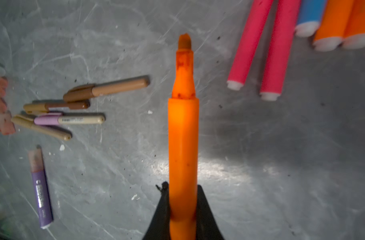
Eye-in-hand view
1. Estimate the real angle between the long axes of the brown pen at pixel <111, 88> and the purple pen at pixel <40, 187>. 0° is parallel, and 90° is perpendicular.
89 degrees.
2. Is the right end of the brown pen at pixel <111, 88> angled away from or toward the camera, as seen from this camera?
Toward the camera.
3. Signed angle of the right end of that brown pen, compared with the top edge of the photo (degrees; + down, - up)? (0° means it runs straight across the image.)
-10
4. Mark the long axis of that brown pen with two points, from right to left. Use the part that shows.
<149, 81> and <62, 96>
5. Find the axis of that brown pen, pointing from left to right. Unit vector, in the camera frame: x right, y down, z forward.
x=0.95, y=-0.06, z=-0.29
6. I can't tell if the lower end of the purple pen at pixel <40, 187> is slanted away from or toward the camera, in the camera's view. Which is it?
Away from the camera.
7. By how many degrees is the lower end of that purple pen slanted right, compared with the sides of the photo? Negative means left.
11
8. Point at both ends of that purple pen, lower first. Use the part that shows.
<48, 227> and <33, 149>
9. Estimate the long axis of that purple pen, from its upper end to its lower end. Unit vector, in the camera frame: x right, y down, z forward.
x=0.11, y=0.99, z=0.11
